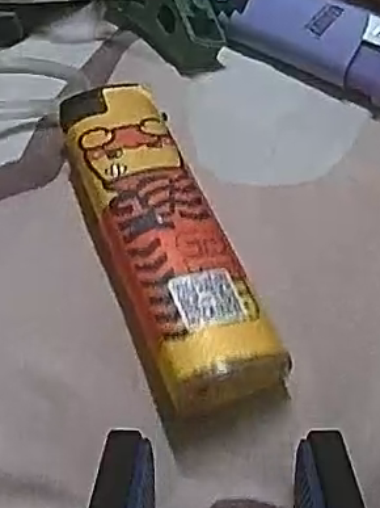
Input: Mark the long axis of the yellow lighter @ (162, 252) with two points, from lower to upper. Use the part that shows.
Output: (233, 414) and (94, 89)
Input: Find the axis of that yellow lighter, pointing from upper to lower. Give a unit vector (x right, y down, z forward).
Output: (0.31, 0.68, -0.67)
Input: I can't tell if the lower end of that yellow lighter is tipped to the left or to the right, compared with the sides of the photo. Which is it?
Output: Right.
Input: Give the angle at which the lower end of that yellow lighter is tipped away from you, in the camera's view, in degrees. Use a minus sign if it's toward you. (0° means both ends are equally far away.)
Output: -45
